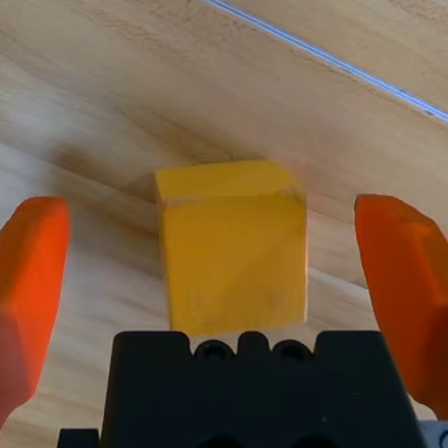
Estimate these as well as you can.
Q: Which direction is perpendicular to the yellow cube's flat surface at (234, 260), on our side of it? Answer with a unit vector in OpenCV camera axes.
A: x=0.21, y=0.28, z=-0.94
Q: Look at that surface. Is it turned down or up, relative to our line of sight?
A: Down
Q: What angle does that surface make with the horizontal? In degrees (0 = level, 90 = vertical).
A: 2°
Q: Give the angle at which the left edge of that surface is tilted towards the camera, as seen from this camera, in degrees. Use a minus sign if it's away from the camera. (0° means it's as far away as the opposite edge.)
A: 14
